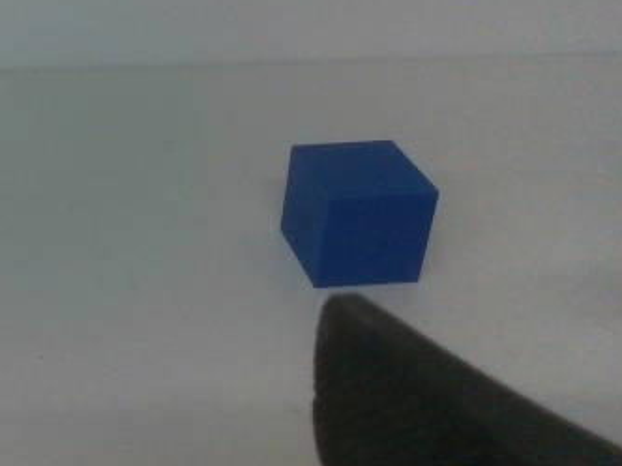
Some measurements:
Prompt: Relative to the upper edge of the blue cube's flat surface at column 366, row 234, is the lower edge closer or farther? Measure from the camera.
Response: farther

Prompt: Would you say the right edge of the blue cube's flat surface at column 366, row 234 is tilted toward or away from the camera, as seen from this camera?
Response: away

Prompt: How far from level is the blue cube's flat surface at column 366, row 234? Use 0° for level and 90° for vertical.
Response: 90°

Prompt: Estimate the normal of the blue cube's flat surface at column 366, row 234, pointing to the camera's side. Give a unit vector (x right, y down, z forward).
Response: (0.30, 0.57, -0.76)

